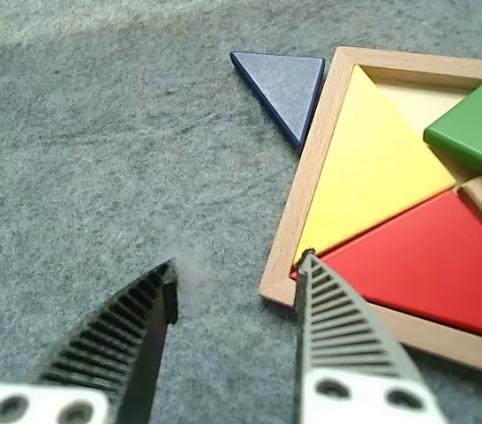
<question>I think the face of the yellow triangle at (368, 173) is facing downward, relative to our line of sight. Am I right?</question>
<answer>no</answer>
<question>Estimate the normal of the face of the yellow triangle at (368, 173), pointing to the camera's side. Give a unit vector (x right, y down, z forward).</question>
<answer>[-0.17, -0.35, -0.92]</answer>
